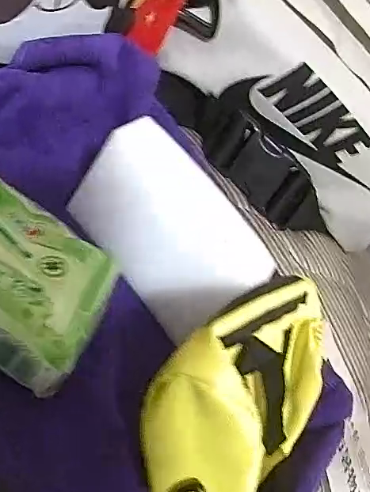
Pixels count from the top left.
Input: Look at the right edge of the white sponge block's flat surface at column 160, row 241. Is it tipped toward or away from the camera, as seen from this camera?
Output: Toward.
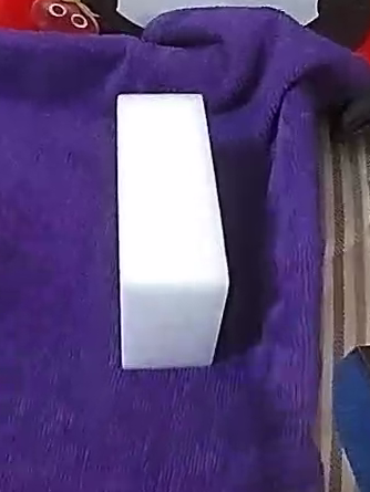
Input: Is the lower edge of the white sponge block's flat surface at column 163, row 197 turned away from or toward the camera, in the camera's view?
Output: Toward.
